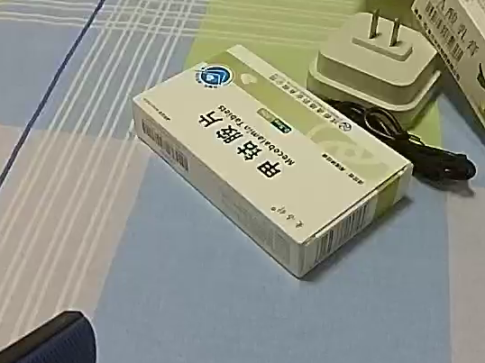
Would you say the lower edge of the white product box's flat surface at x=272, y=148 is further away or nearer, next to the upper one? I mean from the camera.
nearer

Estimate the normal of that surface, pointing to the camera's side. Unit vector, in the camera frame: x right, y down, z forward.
(-0.01, -0.67, -0.74)

